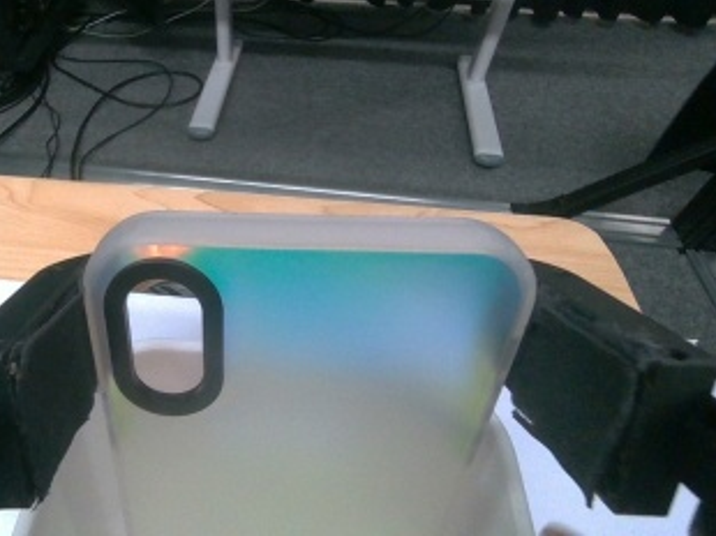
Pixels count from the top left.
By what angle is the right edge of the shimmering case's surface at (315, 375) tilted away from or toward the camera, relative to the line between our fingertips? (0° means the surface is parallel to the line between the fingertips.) 0°
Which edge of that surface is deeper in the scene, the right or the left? The right edge
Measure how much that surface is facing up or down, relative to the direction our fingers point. 7° down
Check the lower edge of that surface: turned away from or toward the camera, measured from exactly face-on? Away from the camera
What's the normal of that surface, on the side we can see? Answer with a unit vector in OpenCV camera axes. [0.20, 0.43, -0.88]
